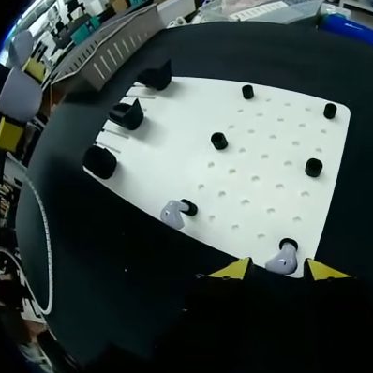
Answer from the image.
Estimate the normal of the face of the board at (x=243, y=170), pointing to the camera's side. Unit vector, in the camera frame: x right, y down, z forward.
x=-0.45, y=-0.32, z=-0.83
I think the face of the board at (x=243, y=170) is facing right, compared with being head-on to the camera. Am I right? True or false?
False
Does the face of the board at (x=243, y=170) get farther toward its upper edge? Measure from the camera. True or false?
True
